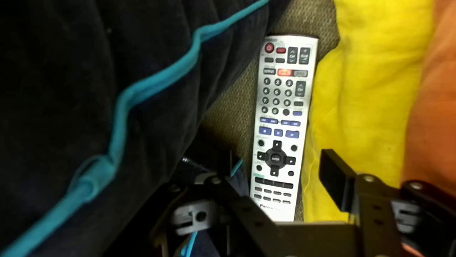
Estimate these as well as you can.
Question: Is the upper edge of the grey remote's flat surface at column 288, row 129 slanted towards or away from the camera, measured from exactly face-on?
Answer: towards

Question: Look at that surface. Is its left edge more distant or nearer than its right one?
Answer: more distant

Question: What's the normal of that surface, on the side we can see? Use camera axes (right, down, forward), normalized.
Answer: [-0.35, 0.26, -0.90]

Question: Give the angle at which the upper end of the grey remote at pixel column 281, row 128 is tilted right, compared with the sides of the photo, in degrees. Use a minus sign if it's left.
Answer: 6

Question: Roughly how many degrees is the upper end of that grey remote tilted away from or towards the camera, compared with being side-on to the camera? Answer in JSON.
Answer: {"direction": "towards", "degrees": 19}

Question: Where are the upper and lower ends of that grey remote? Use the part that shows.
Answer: column 291, row 35 and column 271, row 220

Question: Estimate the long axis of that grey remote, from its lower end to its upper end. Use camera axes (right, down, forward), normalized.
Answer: [0.04, -0.95, -0.30]

